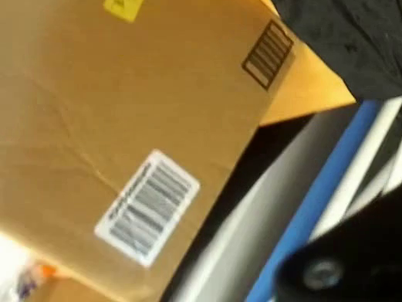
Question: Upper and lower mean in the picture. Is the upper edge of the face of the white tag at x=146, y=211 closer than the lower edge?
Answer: no

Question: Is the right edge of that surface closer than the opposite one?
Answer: no

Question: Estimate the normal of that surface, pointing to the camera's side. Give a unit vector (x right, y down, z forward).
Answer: (0.59, -0.21, -0.78)

